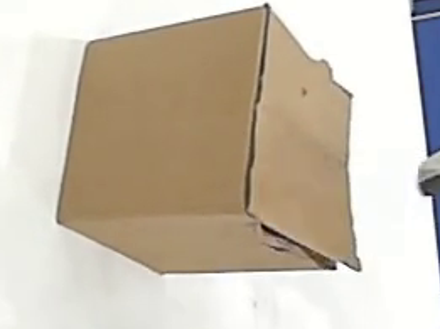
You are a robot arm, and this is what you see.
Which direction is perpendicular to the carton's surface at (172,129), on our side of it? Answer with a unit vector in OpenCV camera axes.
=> (-0.44, -0.35, -0.83)
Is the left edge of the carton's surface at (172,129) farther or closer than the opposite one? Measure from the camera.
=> Farther
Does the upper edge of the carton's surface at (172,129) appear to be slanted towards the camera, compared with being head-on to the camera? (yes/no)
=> No
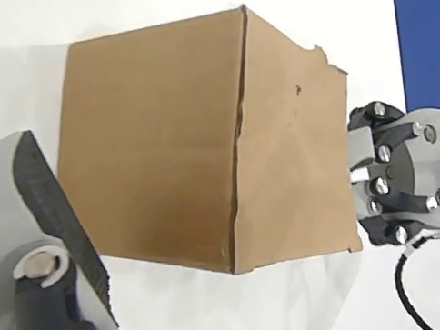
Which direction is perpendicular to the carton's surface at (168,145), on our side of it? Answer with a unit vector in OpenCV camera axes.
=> (-0.58, -0.05, -0.81)
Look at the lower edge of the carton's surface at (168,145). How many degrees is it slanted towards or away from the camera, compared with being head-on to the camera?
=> 6 degrees towards
